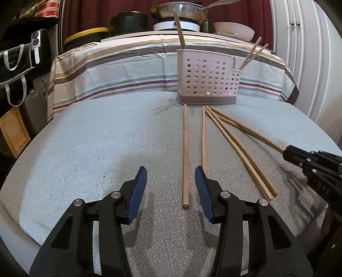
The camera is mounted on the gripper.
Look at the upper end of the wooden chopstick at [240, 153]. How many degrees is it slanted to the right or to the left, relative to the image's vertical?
left by 35 deg
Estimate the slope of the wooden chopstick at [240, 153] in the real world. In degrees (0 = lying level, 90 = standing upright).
0 deg
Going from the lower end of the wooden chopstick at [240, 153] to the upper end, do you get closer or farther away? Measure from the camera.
farther away
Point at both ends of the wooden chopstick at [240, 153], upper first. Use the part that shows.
[204, 108] and [270, 200]
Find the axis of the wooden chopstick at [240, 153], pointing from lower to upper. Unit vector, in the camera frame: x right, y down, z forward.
x=-0.15, y=-0.60, z=0.79
